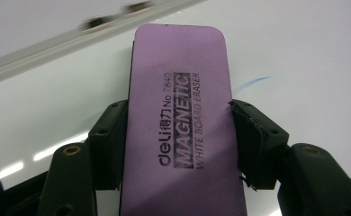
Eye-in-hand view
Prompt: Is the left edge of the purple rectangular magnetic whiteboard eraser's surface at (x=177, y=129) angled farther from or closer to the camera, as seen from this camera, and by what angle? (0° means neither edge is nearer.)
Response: closer by 8 degrees

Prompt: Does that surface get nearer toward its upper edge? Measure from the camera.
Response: no

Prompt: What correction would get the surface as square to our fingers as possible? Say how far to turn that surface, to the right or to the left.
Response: turn it left by 4 degrees

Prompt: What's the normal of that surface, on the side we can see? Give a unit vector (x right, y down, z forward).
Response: x=0.12, y=-0.36, z=-0.92

